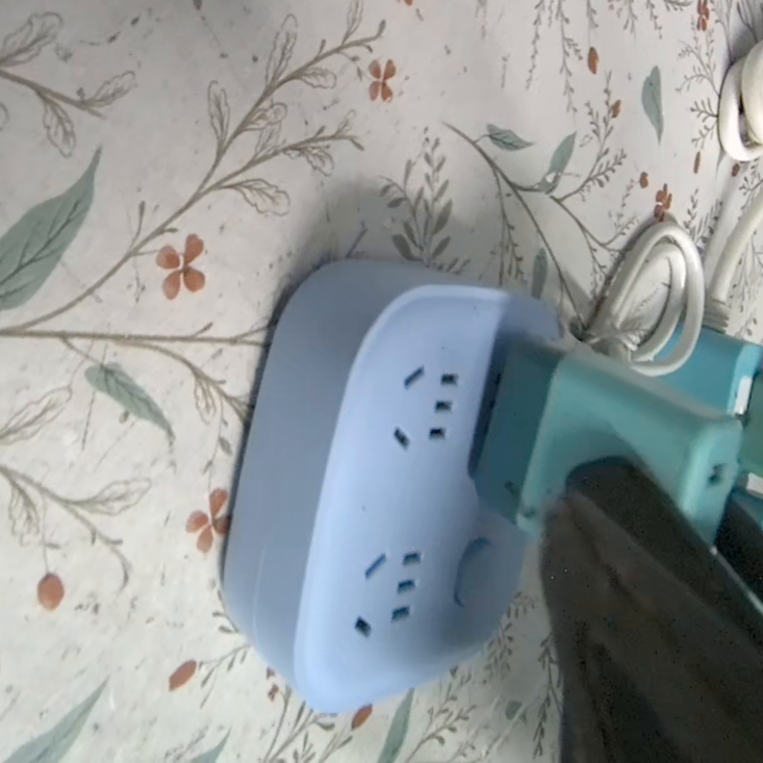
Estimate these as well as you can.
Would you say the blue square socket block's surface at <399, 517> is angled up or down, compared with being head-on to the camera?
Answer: down
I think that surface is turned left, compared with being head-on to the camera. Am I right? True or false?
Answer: false
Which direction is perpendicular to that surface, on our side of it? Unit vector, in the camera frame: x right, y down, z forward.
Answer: (0.72, 0.33, -0.61)
